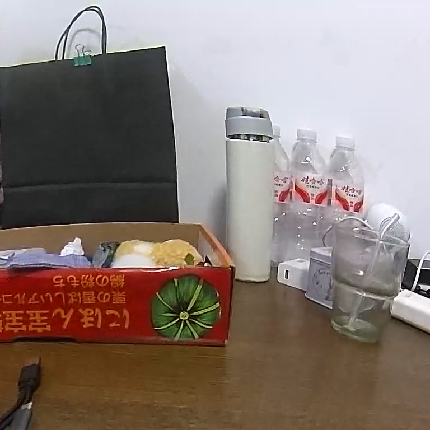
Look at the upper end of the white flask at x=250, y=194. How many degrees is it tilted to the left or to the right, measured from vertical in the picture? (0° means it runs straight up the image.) 0 degrees
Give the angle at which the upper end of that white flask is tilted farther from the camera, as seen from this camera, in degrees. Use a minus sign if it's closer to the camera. -3
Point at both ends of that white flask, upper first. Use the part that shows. x=248, y=106 and x=247, y=282
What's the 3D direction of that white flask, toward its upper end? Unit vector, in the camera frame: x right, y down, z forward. [0.03, -0.99, -0.11]
